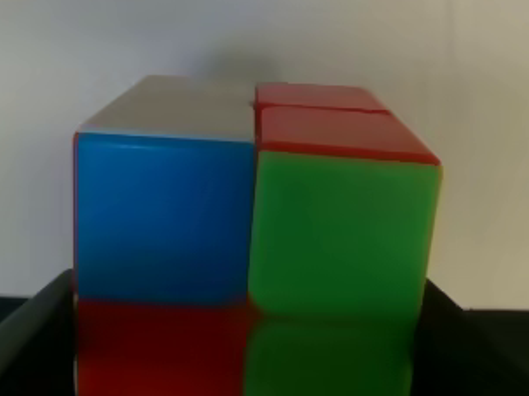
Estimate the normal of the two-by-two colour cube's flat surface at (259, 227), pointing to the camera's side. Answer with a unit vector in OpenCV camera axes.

[0.00, 0.32, -0.95]

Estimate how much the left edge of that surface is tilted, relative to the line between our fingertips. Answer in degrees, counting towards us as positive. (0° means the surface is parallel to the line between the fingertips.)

-1

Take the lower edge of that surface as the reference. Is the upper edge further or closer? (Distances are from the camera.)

closer

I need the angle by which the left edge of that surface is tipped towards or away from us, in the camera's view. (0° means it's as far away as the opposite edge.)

0°

